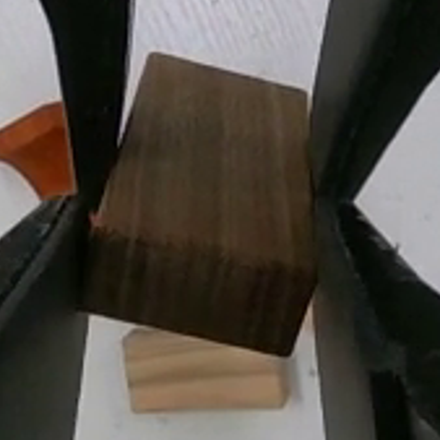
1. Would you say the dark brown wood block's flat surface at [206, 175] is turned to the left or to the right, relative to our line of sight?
To the right
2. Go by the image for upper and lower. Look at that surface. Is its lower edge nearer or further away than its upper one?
Nearer
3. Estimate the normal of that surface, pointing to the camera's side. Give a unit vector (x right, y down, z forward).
x=0.18, y=-0.83, z=-0.53
